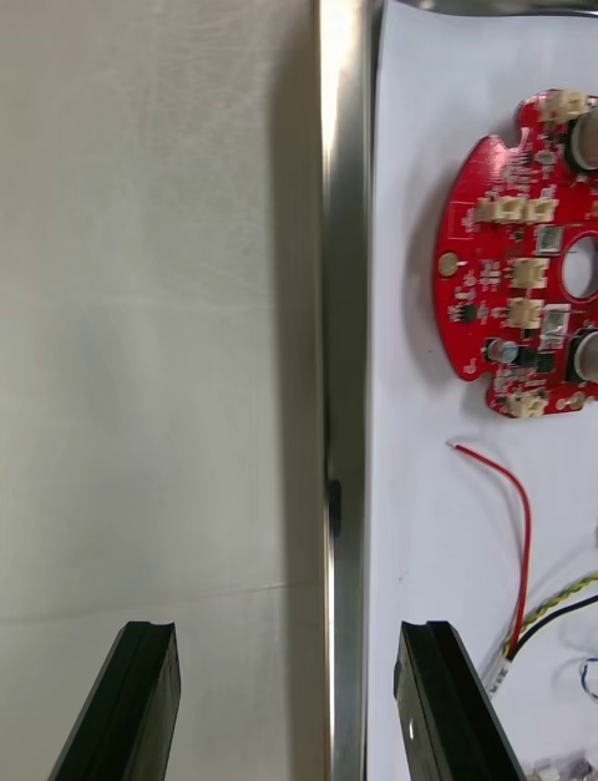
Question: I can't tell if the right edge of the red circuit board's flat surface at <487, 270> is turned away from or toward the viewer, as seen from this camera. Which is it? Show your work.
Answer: Normal (right, down, forward): x=0.17, y=0.19, z=-0.97
Result: Away from the viewer

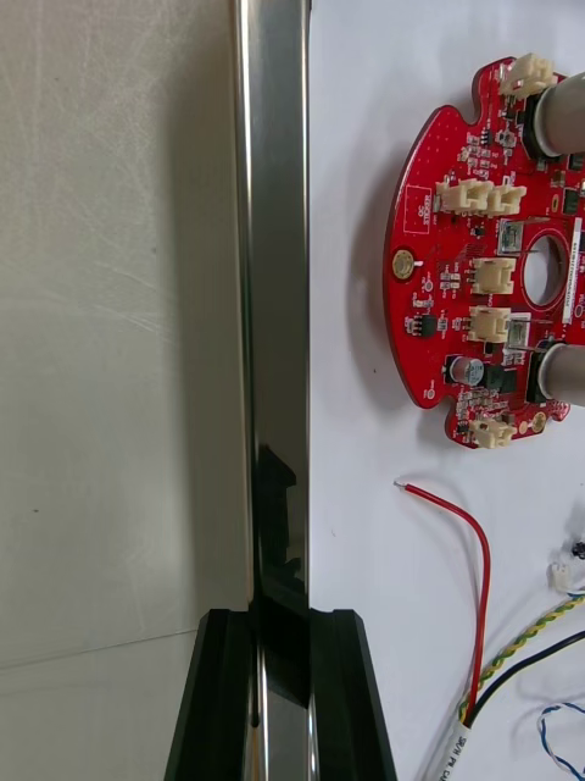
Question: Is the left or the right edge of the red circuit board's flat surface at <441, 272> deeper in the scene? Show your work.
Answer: Normal (right, down, forward): x=0.37, y=0.20, z=-0.91
Result: The right edge

